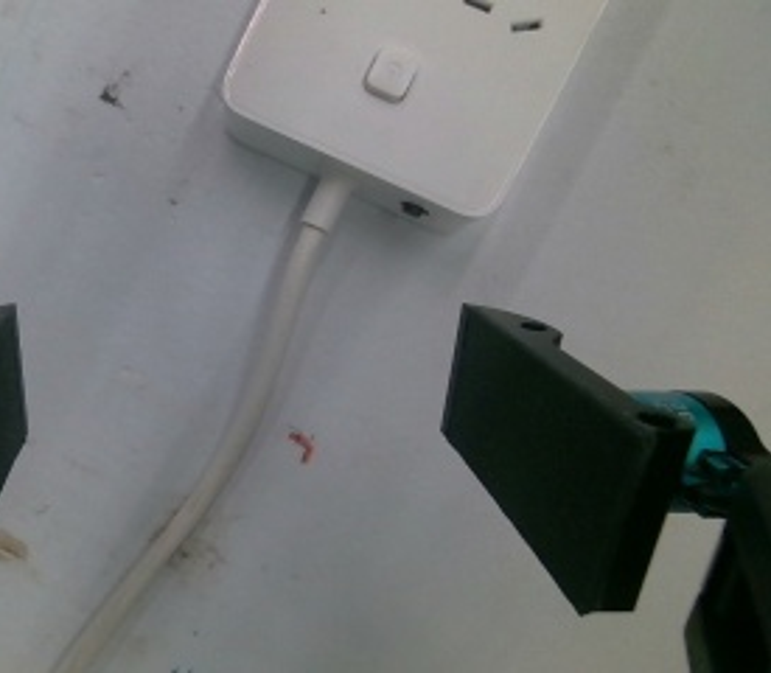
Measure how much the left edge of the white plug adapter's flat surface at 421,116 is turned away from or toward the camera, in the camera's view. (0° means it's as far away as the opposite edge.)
14 degrees toward
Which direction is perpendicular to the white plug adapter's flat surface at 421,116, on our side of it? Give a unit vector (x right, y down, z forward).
(0.19, 0.03, -0.98)
